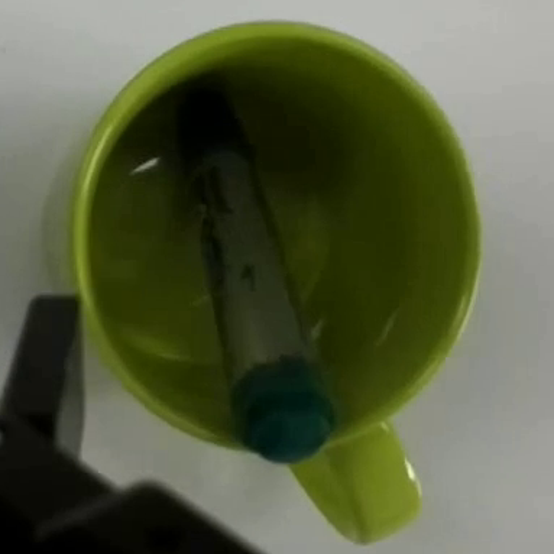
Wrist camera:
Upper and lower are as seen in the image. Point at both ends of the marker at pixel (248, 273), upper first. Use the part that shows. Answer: (199, 89) and (298, 463)
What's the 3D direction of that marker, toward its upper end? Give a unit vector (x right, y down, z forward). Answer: [-0.19, -0.64, 0.74]
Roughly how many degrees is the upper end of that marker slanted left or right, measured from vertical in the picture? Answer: left by 15 deg
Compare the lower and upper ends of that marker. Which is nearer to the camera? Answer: the lower end
